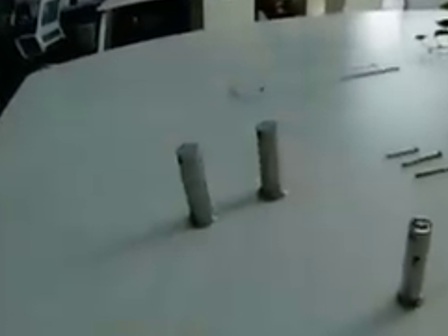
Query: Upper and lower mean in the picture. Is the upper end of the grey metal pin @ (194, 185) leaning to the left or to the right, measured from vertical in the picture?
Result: Left.
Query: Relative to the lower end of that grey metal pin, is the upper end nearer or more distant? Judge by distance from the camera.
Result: Nearer.
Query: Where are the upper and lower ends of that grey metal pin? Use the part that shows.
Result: (186, 143) and (205, 226)
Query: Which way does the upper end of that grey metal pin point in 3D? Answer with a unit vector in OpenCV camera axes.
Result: x=-0.16, y=-0.87, z=-0.46
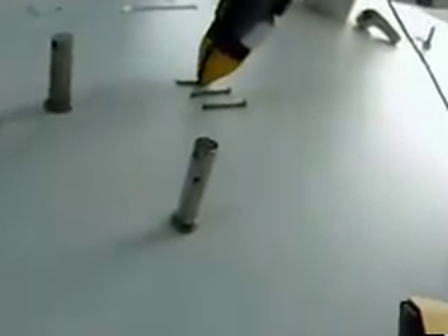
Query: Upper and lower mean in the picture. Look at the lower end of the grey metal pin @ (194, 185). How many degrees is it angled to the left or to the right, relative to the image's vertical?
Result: Left by 17 degrees.
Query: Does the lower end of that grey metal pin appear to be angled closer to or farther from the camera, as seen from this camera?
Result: Farther.
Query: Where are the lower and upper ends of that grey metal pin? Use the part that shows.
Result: (180, 232) and (208, 138)
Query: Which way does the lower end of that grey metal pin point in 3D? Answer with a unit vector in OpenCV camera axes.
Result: x=-0.26, y=0.76, z=0.59
